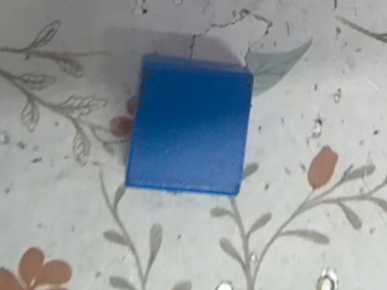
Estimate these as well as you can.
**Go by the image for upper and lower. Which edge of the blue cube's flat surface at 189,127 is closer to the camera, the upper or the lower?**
Upper

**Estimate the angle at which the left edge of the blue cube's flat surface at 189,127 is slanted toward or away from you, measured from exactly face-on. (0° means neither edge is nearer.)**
Toward by 4°

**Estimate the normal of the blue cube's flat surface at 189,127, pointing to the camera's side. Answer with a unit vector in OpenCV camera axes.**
(0.08, 0.27, -0.96)

